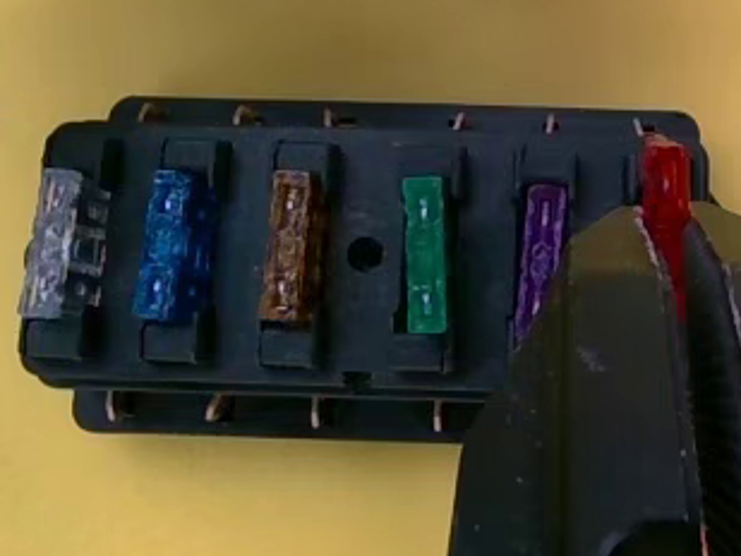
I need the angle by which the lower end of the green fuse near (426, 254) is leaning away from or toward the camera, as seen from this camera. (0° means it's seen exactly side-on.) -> 5 degrees toward the camera.
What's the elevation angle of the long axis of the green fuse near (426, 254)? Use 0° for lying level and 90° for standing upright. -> 1 degree.
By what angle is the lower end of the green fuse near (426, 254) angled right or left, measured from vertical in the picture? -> 1 degree right.
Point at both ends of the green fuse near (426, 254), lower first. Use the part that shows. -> (427, 334) and (424, 176)
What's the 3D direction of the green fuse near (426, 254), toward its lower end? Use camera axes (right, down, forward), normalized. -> [0.02, 1.00, -0.06]
